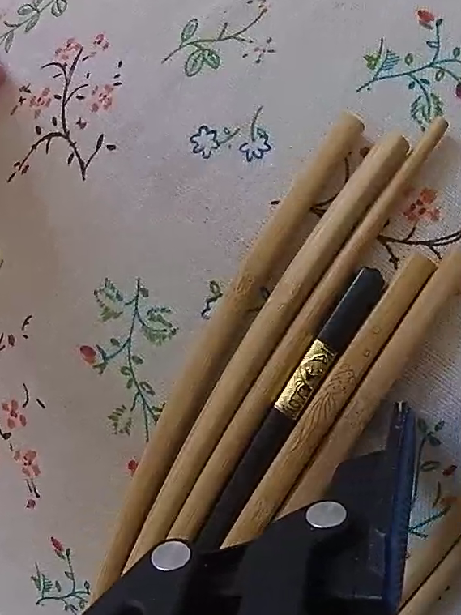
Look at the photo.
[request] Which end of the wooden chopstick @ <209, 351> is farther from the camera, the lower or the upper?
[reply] lower
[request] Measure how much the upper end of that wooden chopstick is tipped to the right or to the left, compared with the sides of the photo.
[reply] right by 28°
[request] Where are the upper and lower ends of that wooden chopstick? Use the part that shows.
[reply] <356, 116> and <100, 601>
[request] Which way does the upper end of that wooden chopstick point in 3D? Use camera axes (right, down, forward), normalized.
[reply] [0.50, -0.86, -0.10]
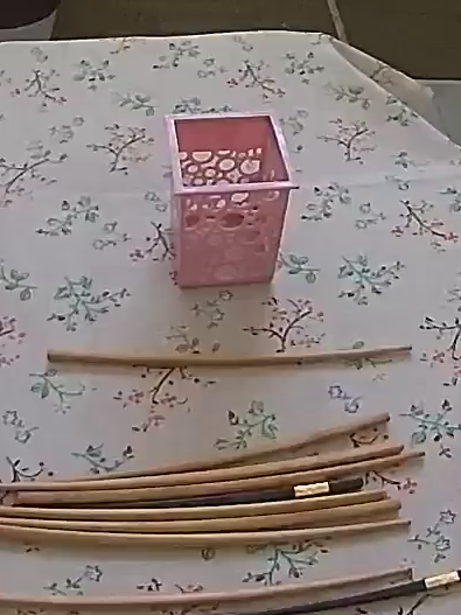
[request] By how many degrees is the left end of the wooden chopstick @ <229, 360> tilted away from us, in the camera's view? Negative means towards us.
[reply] -6
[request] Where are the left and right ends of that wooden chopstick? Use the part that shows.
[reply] <47, 355> and <411, 350>
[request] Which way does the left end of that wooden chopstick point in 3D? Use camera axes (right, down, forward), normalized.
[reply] [-1.00, 0.00, -0.10]
